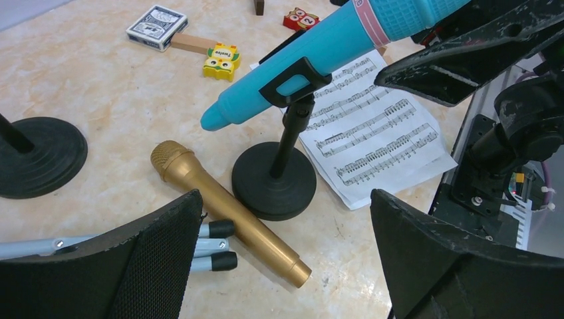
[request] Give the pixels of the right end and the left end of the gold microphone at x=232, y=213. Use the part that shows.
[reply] x=305, y=280 and x=158, y=144
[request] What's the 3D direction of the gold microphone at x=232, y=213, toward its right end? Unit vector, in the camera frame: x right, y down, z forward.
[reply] [0.75, 0.64, -0.17]
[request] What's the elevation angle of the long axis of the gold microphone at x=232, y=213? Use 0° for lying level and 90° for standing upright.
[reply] 5 degrees
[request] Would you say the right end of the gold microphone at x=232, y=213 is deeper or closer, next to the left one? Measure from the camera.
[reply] closer
